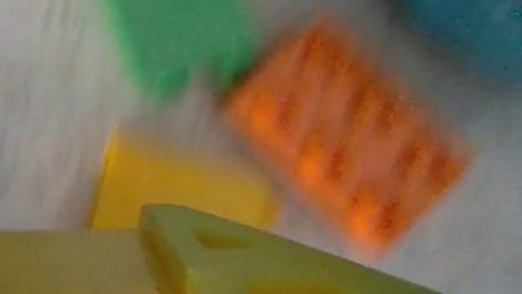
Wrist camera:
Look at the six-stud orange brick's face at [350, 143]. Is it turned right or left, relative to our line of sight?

Right.

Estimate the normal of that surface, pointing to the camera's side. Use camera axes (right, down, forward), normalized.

x=0.29, y=0.10, z=-0.95

